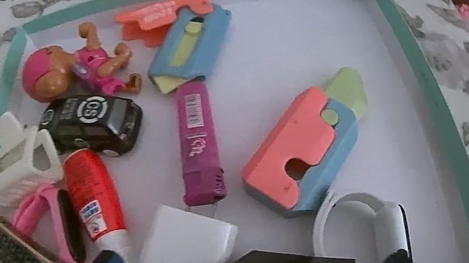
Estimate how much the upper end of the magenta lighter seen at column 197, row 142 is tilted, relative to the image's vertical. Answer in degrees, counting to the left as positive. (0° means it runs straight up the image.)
7
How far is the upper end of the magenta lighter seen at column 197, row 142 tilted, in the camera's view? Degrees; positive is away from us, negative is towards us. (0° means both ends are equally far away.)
40
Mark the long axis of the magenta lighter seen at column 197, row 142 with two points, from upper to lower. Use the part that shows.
column 190, row 80 and column 205, row 205
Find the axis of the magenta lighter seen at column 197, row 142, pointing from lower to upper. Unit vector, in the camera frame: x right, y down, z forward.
(-0.17, -0.76, 0.63)
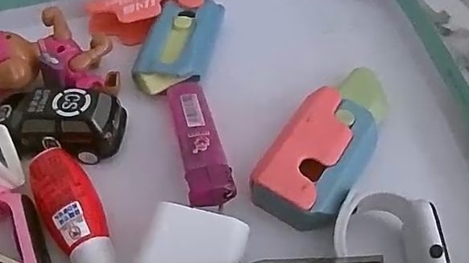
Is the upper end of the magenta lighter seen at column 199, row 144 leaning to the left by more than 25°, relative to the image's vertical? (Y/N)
N
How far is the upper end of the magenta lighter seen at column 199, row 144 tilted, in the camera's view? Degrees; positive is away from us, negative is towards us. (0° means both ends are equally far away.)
47
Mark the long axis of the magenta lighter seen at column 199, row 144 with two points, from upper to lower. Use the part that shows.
column 180, row 82 and column 217, row 207
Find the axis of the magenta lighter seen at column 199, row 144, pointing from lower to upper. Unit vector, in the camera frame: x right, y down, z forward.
(-0.24, -0.65, 0.72)
